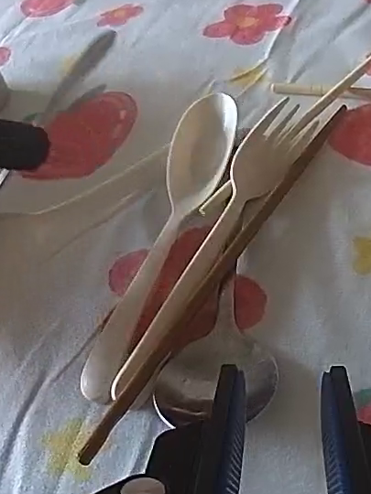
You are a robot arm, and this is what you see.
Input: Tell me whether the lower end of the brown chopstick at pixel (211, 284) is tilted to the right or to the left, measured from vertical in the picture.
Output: left
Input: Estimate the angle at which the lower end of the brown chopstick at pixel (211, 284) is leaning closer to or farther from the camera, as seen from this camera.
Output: 31 deg closer
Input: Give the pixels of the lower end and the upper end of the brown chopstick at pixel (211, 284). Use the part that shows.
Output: (81, 463) and (344, 106)
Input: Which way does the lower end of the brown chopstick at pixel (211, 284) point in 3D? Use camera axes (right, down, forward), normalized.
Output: [-0.56, 0.69, -0.46]
